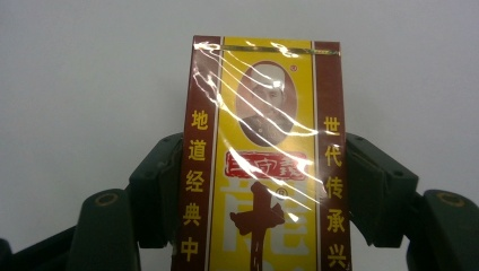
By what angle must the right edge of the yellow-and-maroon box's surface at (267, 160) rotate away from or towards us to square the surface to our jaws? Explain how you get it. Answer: Normal (right, down, forward): x=-0.02, y=-0.23, z=-0.97
Line between the fingertips: x=1.00, y=0.01, z=0.01
Result: turn it 1 degree away from us
